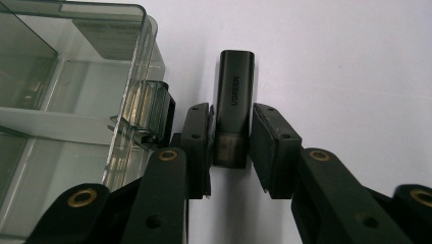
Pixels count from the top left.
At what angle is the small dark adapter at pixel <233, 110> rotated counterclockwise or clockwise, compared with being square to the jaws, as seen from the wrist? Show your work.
Ends: upper <238, 50>; lower <228, 167>
Axis, lower to upper (right, down, forward): (0.10, -0.97, 0.23)
Fingers: (0.00, -0.30, 0.95)
Result: 7° clockwise
